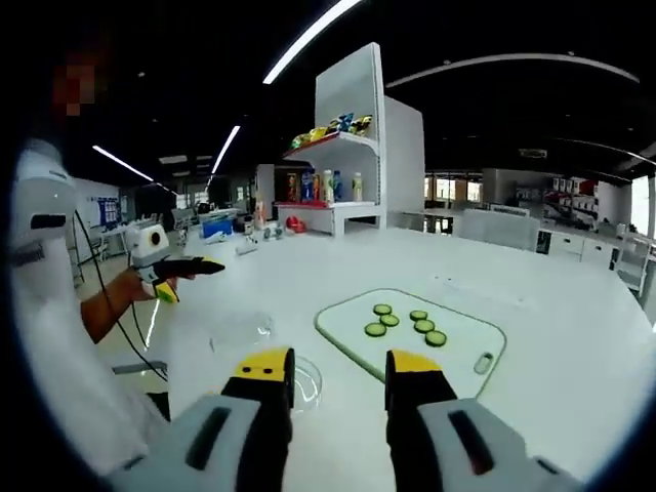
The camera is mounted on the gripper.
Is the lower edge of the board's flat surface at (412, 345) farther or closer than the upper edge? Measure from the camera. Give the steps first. Normal (right, down, forward): (-0.03, -0.97, -0.23)
Result: closer
